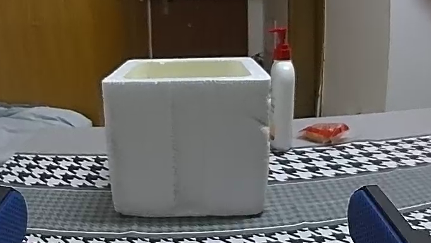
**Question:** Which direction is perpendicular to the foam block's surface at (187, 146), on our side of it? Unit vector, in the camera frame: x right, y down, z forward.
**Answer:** x=0.06, y=0.29, z=-0.96

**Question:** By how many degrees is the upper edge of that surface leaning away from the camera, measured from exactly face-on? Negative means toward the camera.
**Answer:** -21

